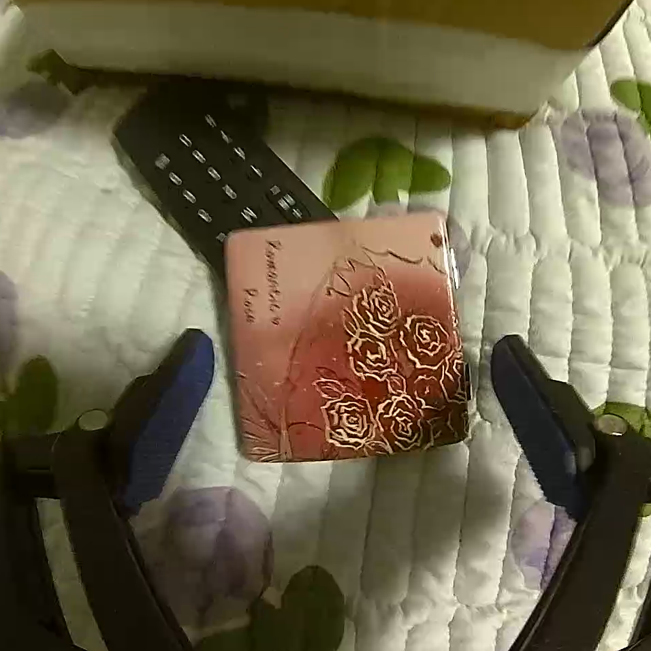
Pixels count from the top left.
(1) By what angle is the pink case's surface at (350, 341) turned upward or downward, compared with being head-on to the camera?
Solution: 5 degrees downward
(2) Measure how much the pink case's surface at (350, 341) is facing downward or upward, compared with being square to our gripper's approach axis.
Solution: 25 degrees upward
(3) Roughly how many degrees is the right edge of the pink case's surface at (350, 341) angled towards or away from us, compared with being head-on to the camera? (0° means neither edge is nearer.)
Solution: 3 degrees towards us
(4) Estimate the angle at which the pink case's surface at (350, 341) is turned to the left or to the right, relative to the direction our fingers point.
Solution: 3 degrees to the left
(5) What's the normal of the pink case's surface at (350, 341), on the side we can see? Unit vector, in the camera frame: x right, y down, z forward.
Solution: x=-0.11, y=0.06, z=-0.99
